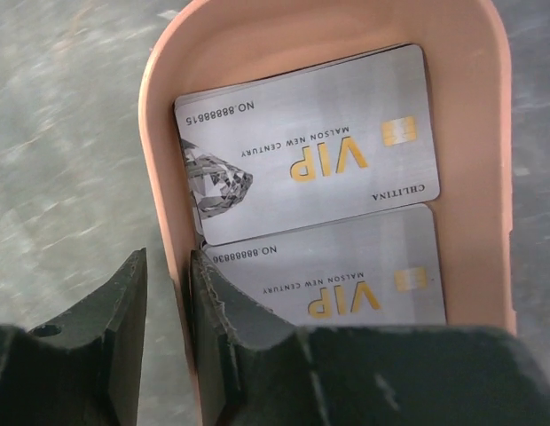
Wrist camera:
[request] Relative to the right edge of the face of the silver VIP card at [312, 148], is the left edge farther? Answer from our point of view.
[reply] No
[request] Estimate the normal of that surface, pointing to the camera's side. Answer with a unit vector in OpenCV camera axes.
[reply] [0.16, 0.19, -0.97]
